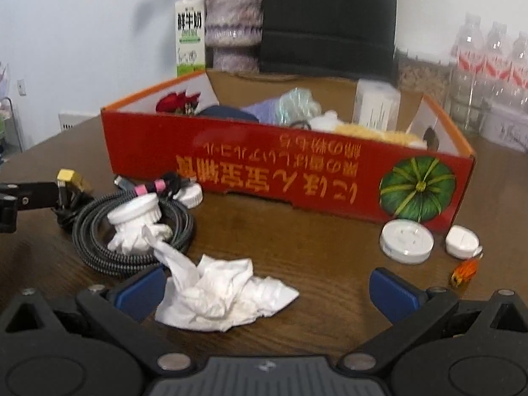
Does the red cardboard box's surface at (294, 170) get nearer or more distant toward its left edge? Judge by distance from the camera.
More distant.
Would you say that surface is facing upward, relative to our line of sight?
No.
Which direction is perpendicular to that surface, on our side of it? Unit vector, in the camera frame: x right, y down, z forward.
(-0.30, 0.54, -0.79)
